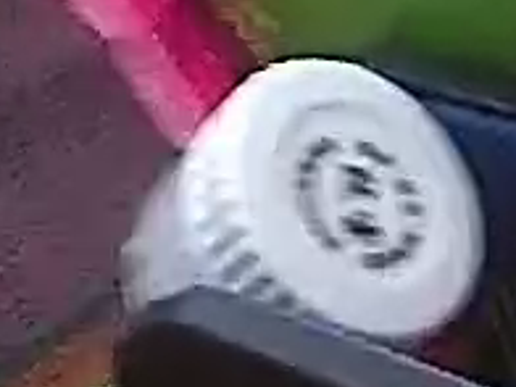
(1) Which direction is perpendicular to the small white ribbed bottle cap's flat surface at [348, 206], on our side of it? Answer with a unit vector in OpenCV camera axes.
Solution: (0.51, -0.44, -0.74)
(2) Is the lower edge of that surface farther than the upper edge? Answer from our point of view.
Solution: no
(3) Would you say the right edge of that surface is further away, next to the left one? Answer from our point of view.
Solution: yes
